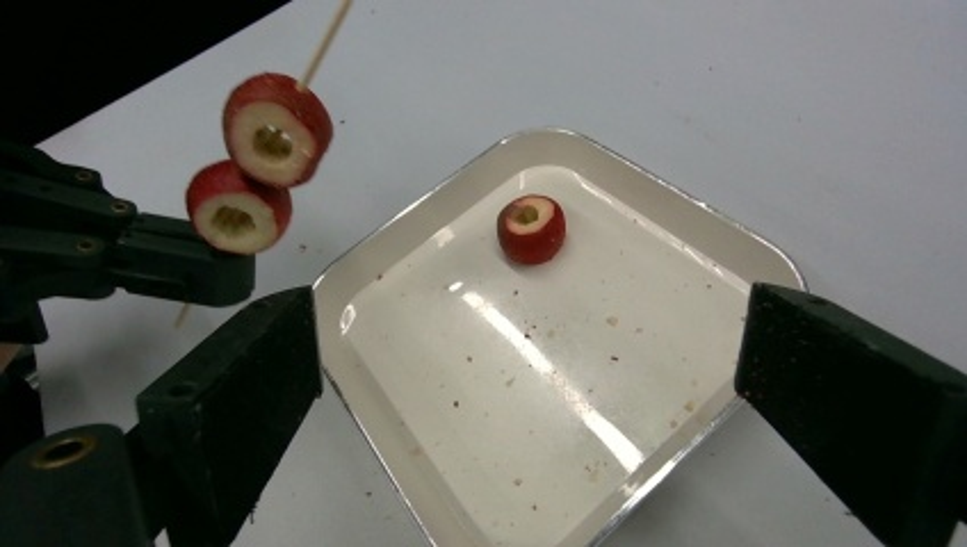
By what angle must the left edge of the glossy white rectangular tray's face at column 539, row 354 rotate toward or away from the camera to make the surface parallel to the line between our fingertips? Turn it toward the camera by 15°
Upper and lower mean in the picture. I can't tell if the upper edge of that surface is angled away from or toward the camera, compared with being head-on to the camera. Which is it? Away
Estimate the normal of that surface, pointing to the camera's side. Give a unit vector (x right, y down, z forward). [-0.24, -0.56, -0.79]
